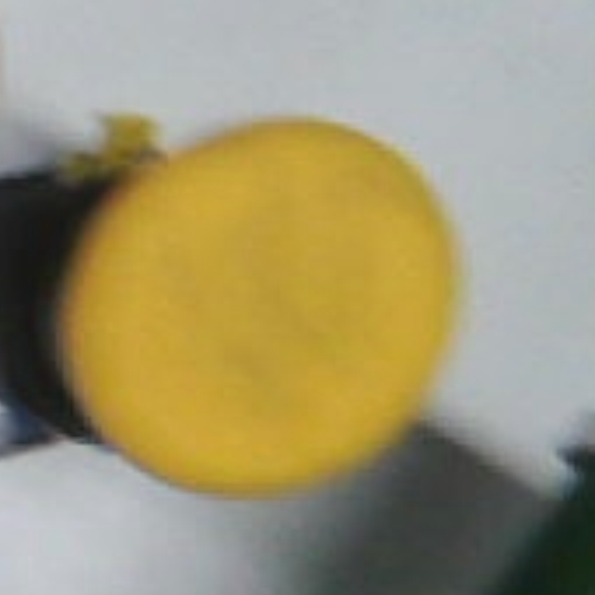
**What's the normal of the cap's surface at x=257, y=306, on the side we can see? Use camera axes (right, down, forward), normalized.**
[0.43, 0.04, -0.90]

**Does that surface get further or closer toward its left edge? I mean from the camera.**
Closer

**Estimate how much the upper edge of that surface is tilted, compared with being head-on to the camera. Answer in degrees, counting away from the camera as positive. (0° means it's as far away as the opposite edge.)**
-3

